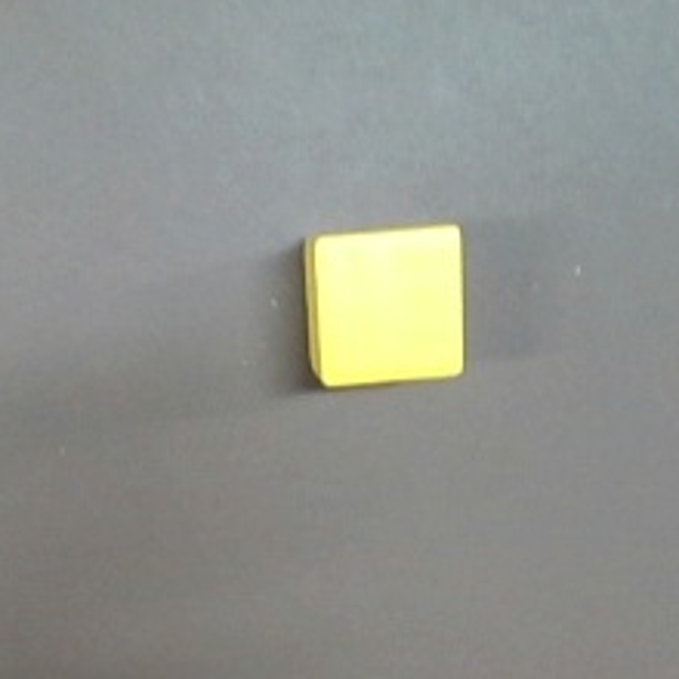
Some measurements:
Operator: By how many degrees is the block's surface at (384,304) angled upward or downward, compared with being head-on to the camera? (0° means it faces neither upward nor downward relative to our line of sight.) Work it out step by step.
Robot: Normal (right, down, forward): x=0.10, y=0.06, z=-0.99
Result: down by 2 deg
